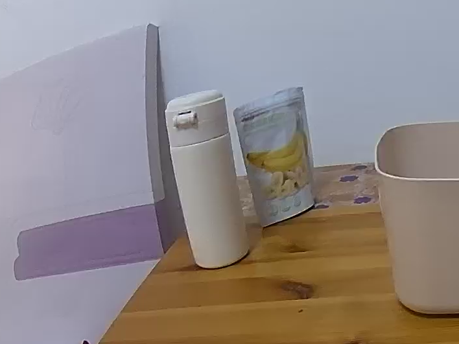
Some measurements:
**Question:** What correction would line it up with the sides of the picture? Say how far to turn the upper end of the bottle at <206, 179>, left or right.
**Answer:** Turn it right by 9°

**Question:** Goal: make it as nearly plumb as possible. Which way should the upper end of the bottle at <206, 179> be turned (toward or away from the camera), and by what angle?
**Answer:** Turn it away from the camera by 1°

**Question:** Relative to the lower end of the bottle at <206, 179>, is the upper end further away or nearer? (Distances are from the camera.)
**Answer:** Nearer

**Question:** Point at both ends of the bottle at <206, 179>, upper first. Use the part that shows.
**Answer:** <195, 92> and <223, 265>

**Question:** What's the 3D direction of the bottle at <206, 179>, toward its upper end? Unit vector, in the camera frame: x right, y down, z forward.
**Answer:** x=-0.17, y=-0.95, z=-0.26

